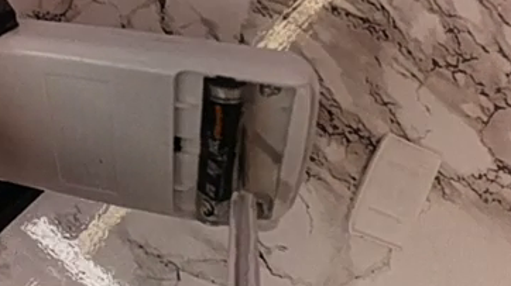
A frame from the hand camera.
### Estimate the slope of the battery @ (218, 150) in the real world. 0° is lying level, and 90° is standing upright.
30°.

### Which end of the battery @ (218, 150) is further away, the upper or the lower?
Lower.

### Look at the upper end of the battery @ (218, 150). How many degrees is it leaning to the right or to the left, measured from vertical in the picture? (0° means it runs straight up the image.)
5° right.

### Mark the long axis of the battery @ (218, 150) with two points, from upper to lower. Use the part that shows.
(224, 77) and (211, 222)

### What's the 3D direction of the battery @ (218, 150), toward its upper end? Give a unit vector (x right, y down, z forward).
x=0.12, y=-0.82, z=-0.57

